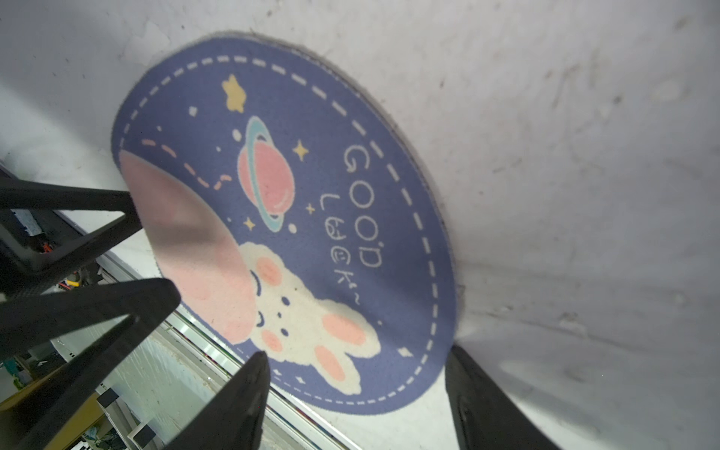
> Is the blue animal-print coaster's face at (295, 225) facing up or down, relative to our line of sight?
Down
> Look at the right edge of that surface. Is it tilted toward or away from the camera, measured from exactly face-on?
Toward the camera
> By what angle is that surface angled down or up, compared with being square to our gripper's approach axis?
Down by 1 deg
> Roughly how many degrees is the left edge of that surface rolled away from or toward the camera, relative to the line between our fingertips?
Away from the camera by 25 deg
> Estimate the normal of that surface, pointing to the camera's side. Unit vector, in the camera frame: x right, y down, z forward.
(-0.41, 0.43, -0.81)
